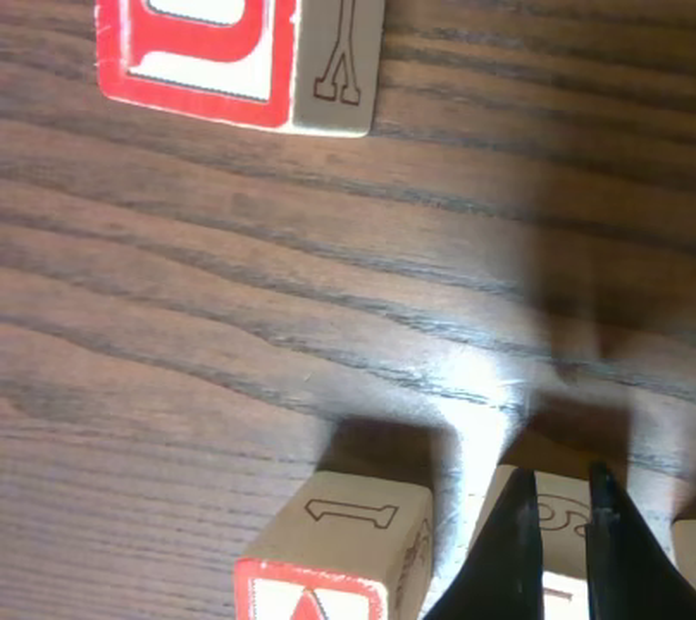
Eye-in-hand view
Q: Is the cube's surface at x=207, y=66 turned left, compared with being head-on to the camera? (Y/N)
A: Y
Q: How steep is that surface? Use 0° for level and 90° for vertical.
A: 1 degree
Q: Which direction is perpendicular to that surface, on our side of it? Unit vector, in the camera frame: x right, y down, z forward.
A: [-0.40, 0.28, -0.87]
